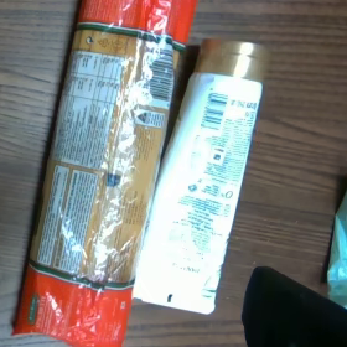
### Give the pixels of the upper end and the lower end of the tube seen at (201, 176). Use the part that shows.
(236, 40) and (165, 309)

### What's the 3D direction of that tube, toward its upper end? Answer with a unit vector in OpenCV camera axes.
[0.23, -0.95, -0.22]

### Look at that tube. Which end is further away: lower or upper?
Lower

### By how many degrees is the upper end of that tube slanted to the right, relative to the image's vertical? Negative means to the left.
15

